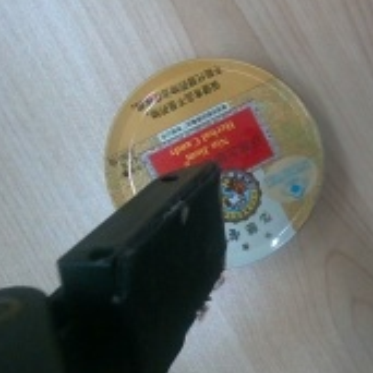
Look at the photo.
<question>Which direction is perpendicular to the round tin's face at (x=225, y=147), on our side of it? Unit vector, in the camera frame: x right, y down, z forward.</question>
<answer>[-0.21, 0.07, -0.98]</answer>
